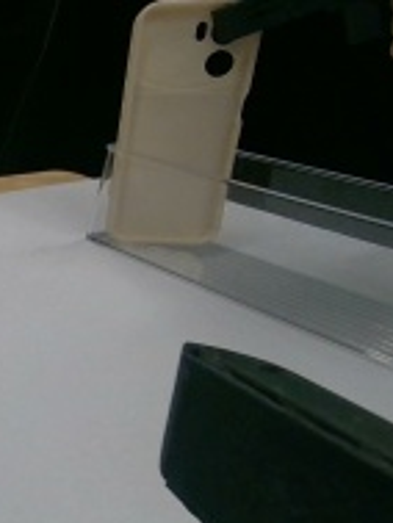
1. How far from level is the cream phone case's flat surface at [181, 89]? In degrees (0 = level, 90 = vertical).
82°.
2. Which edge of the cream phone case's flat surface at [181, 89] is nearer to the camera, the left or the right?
The left edge.
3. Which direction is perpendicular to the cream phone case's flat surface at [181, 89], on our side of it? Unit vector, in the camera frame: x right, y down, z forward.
(0.26, 0.25, -0.93)
